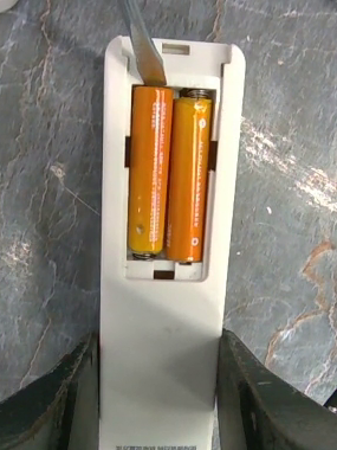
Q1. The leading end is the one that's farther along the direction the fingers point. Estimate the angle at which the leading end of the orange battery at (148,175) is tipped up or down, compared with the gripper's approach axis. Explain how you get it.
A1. Ends: upper (154,87); lower (143,258)
Axis, lower to upper (right, down, forward): [0.07, -0.99, -0.14]
Fingers: [-0.01, -0.67, 0.74]
Result: 56 degrees up

